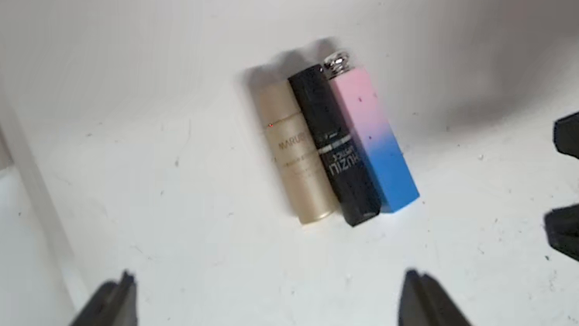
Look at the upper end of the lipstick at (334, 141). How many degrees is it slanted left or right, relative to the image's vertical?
23° left
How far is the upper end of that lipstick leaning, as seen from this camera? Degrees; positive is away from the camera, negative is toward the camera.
-4
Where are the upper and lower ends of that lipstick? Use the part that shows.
(304, 69) and (366, 220)
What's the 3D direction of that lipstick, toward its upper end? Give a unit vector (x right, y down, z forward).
x=-0.40, y=-0.91, z=-0.07
